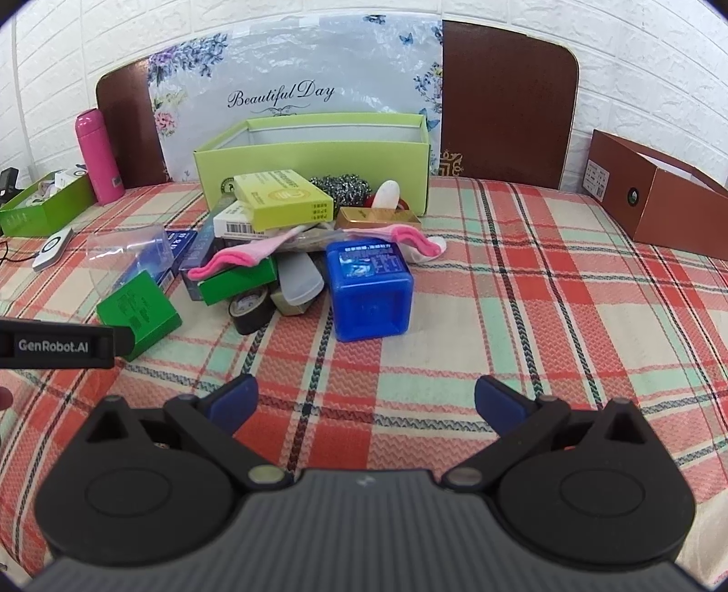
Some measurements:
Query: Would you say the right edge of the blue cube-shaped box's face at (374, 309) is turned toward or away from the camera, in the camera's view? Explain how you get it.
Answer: Normal (right, down, forward): x=0.21, y=0.65, z=-0.73
Result: Away.
